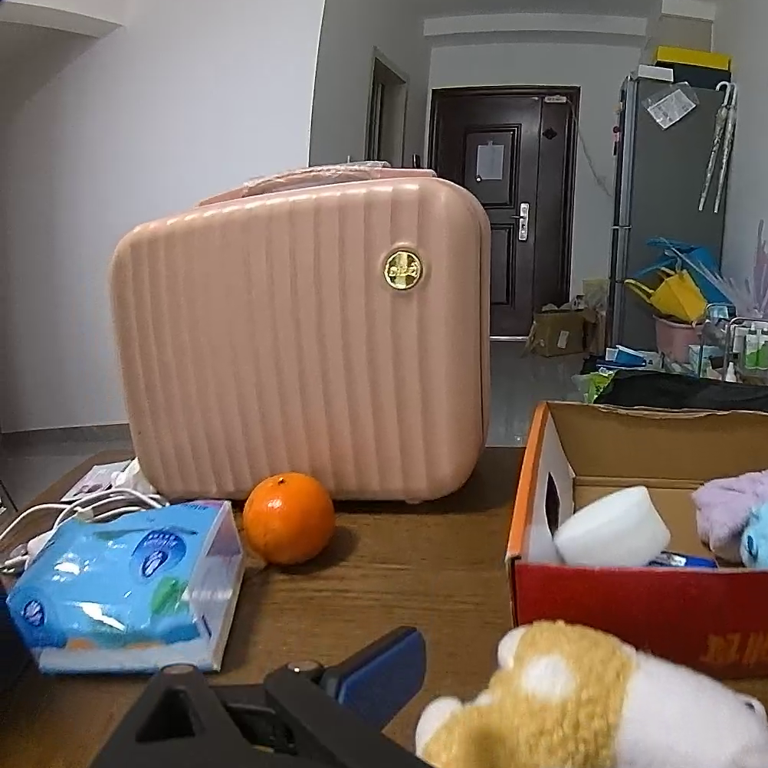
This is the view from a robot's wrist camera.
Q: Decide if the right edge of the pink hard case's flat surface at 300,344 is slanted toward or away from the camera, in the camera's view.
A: Toward the camera.
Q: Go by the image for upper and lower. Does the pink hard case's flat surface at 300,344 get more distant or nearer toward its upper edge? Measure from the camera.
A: Nearer.
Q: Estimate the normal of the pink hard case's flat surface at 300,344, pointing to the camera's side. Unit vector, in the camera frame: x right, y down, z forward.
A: (-0.24, 0.27, -0.93)
